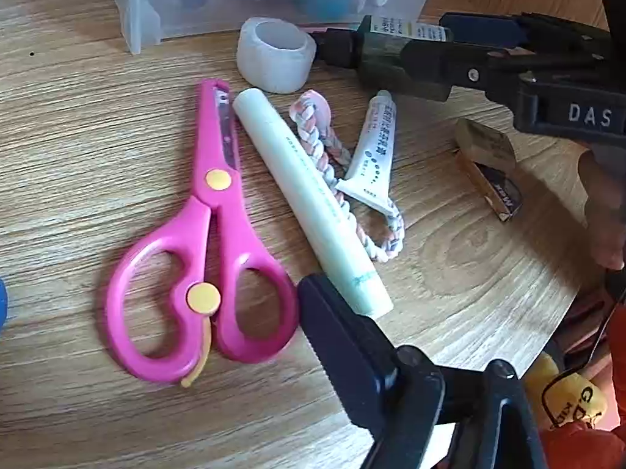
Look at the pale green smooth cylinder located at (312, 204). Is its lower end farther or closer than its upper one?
closer
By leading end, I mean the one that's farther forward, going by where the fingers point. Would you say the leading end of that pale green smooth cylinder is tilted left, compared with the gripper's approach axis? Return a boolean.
true
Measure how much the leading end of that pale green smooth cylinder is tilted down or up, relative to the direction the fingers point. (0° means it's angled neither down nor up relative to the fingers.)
38° up
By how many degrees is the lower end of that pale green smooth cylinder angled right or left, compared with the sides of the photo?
31° right
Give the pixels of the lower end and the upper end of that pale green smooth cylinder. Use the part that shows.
(375, 319) and (240, 93)
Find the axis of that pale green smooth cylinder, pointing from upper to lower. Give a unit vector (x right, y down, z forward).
[0.48, 0.83, -0.26]
